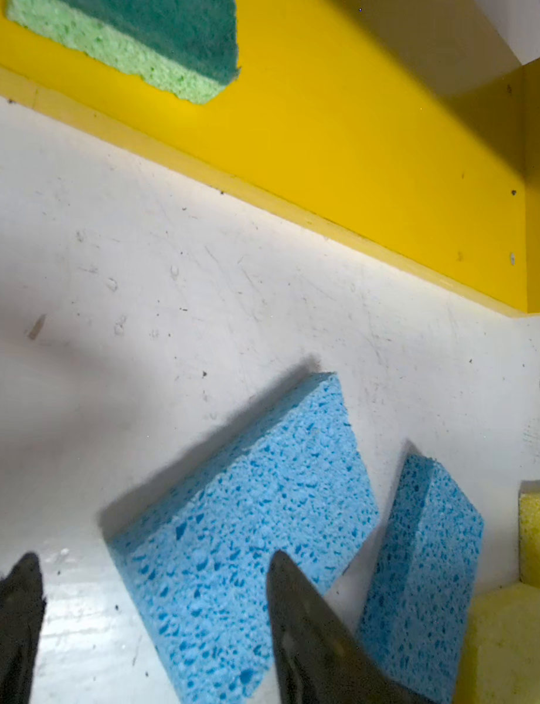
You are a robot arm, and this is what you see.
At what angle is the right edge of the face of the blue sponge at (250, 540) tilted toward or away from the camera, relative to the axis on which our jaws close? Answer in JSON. {"direction": "away", "degrees": 32}
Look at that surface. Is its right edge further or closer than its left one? further
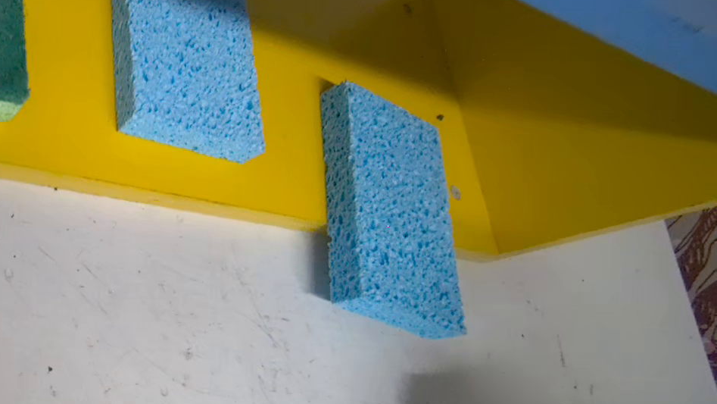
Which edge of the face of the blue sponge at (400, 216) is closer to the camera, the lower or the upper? the lower edge
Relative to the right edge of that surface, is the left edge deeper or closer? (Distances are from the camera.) closer
